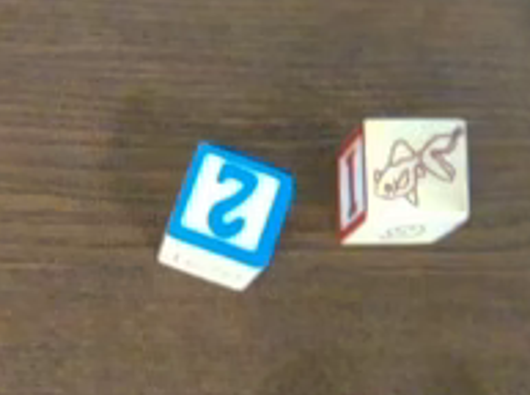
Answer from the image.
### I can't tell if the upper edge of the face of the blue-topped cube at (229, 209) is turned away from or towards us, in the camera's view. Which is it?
Away.

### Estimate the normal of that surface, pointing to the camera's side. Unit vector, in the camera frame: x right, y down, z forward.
[0.20, -0.30, -0.93]

